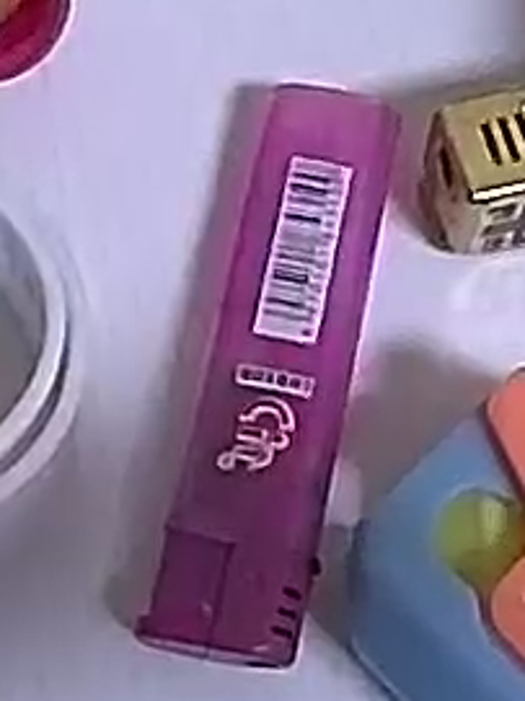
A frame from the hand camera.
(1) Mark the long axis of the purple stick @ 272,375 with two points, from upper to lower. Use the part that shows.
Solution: 321,85 and 220,663
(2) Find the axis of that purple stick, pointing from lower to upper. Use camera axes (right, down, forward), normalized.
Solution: [0.16, -0.93, 0.33]
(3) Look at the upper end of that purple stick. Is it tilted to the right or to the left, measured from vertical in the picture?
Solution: To the right
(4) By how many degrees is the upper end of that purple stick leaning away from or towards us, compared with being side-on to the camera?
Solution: 19 degrees away from us
